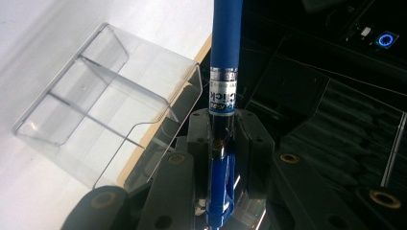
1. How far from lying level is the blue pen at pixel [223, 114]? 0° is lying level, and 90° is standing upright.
24°
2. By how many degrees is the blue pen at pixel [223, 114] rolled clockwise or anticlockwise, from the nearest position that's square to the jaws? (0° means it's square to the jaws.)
0°
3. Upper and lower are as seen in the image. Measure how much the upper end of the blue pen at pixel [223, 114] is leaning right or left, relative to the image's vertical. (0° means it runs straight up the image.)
1° right
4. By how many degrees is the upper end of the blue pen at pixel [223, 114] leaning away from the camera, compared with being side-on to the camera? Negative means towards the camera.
-15
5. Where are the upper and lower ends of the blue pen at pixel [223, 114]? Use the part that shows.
[225, 0] and [221, 229]
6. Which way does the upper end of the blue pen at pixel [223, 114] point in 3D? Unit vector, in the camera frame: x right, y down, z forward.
(0.00, -0.98, -0.20)
